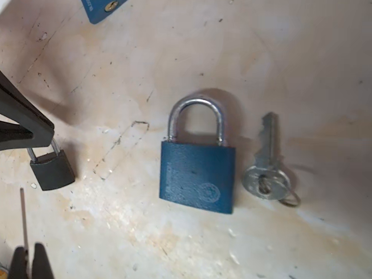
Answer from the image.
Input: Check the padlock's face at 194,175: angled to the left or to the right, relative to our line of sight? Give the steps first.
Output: Normal (right, down, forward): [-0.29, -0.01, -0.96]
Result: left
